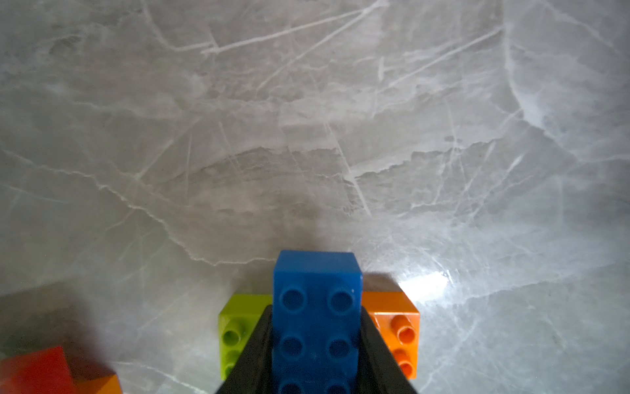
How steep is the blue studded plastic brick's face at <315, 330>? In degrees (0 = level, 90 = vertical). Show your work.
Normal (right, down, forward): [0.04, -0.02, -1.00]
Up: [0.00, 0.09, -1.00]
Result: 7°
